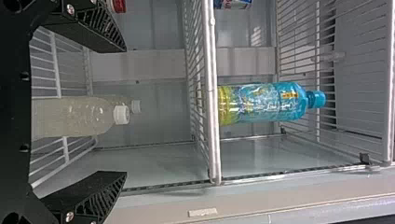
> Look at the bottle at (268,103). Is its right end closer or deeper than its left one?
Deeper
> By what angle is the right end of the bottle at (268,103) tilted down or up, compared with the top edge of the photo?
3 degrees up
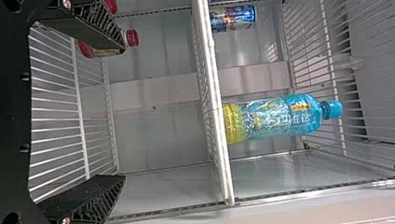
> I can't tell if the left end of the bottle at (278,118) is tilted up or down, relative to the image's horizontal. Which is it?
Down
